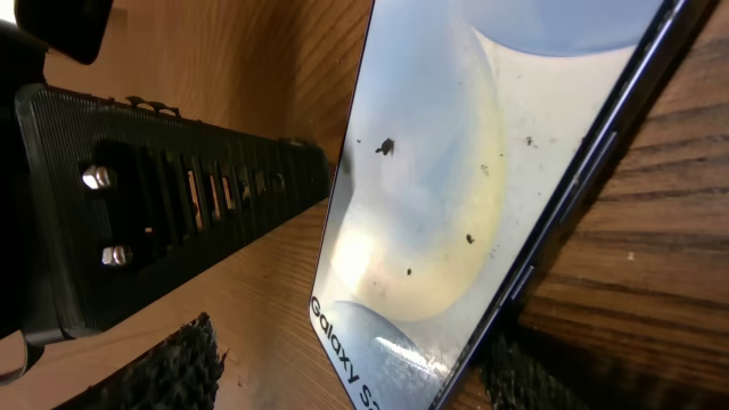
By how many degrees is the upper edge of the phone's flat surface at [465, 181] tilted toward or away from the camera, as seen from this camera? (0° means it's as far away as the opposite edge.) toward the camera by 7 deg
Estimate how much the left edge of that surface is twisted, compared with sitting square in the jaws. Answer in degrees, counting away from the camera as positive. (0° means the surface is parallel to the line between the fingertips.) 51
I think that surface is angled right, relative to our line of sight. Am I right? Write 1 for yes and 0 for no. 0
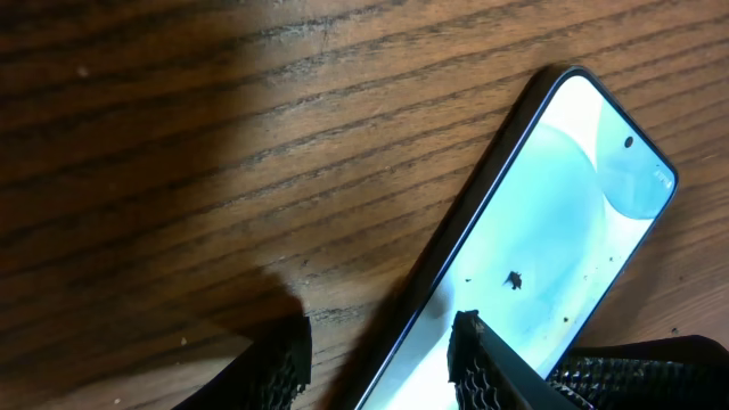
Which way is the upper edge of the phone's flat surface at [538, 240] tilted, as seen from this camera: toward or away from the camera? toward the camera
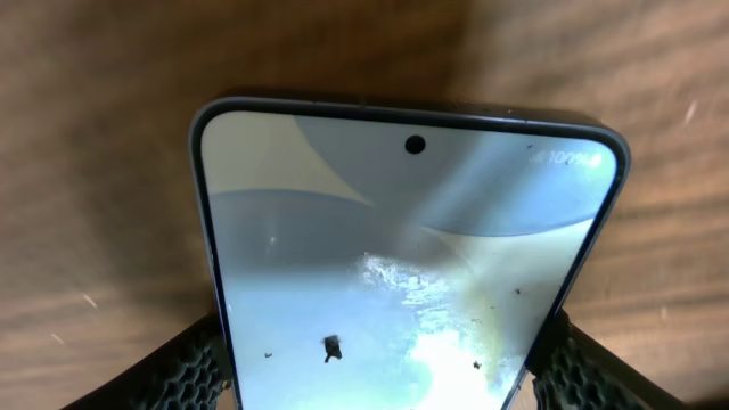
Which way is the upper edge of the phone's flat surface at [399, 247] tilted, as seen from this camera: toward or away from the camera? toward the camera
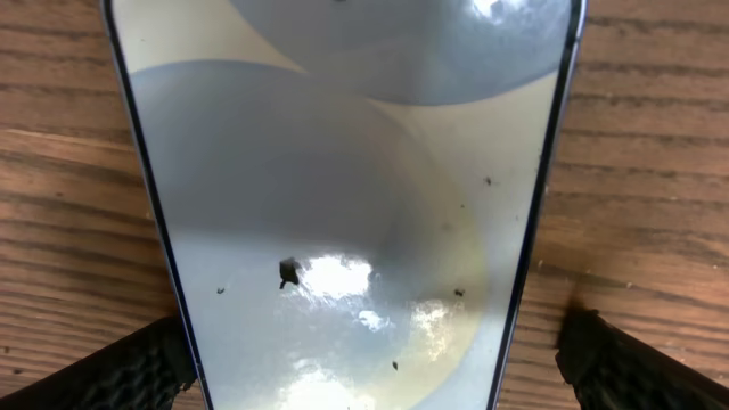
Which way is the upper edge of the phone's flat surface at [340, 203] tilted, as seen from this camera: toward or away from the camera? toward the camera
